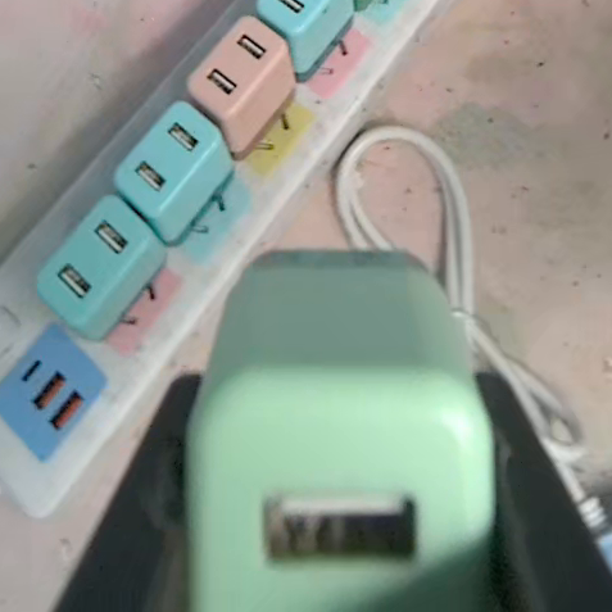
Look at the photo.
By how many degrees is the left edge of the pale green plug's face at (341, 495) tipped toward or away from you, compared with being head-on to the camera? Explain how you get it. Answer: Normal (right, down, forward): [-0.03, 0.38, -0.92]
Result: 0°.
